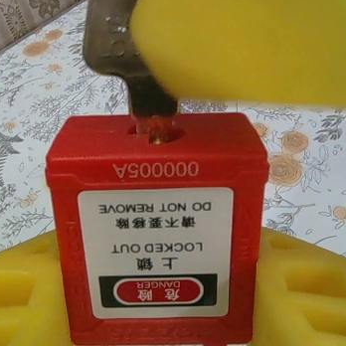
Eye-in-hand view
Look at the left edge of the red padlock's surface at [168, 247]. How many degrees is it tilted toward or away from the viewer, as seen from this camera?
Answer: 2 degrees toward
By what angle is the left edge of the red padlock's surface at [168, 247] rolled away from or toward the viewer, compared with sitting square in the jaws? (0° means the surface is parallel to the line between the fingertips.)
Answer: 0 degrees
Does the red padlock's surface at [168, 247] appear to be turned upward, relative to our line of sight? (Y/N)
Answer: N
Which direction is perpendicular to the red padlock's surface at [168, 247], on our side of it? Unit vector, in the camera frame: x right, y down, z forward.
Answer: [0.04, 0.47, -0.88]
